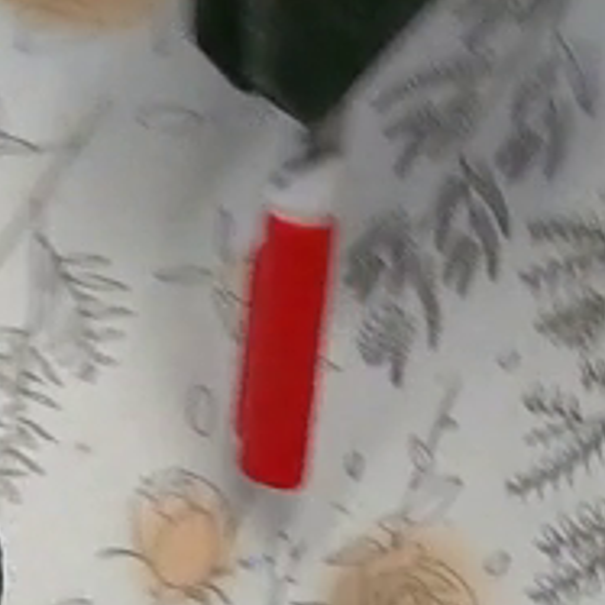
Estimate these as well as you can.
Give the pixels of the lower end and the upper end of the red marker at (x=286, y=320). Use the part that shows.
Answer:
(x=265, y=488) and (x=307, y=149)
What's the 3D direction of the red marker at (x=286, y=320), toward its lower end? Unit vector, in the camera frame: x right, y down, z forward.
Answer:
[-0.12, 0.94, 0.32]
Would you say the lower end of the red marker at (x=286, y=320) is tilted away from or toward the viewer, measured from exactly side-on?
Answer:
Away
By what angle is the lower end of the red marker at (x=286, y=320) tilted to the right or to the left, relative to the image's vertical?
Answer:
Left by 7 degrees
